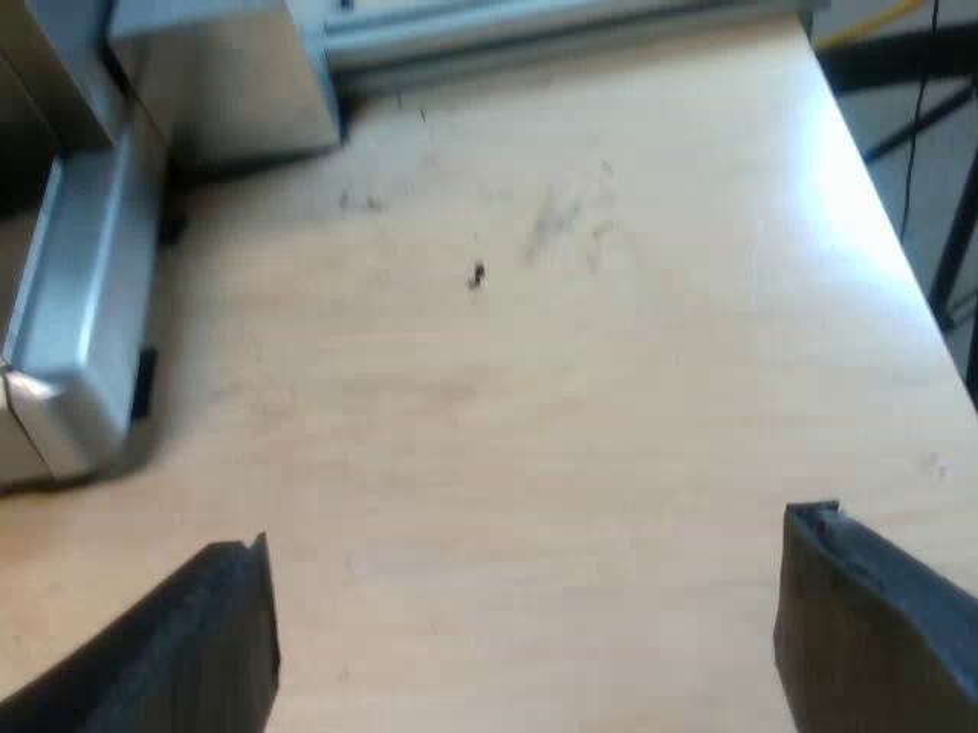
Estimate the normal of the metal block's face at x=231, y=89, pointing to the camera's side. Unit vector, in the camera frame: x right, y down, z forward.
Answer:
x=0.17, y=0.79, z=-0.59
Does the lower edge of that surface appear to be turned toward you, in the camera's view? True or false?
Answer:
False.
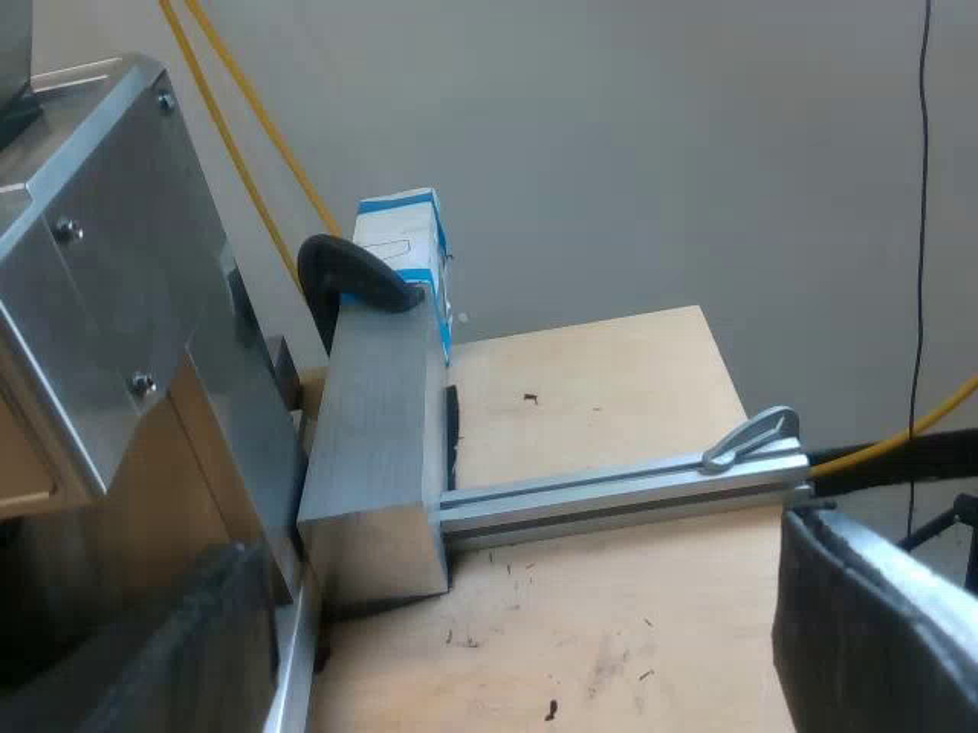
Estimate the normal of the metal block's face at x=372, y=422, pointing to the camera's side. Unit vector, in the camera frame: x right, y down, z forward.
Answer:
x=-0.17, y=-0.83, z=-0.53
